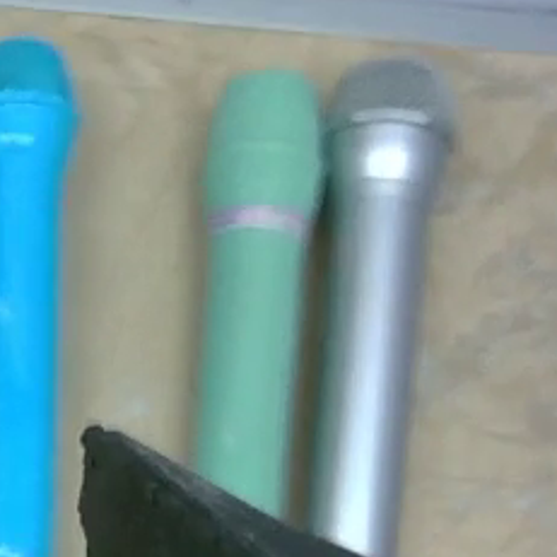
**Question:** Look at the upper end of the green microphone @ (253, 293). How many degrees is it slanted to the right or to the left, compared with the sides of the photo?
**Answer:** right by 5 degrees

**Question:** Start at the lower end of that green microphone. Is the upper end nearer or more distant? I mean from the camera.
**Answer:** more distant

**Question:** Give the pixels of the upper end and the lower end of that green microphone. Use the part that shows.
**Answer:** (270, 70) and (234, 512)

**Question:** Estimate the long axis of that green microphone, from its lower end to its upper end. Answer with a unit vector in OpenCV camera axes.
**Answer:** [0.06, -0.96, 0.27]

